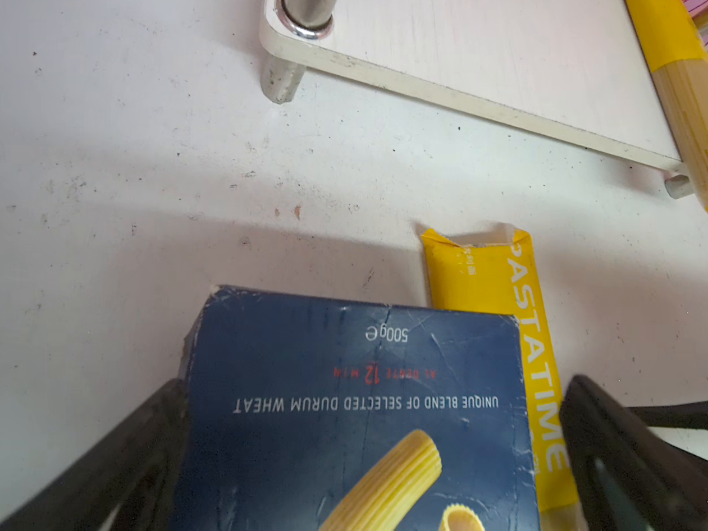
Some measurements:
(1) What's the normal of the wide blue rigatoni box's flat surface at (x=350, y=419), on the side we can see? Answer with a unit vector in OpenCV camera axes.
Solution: (0.37, -0.14, -0.92)
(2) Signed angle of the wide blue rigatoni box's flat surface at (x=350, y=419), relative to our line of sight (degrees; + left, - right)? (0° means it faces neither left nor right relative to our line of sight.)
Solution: -22
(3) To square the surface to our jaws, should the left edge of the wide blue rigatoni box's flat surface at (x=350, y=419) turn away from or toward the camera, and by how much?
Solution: Turn it away from the camera by 24 degrees.
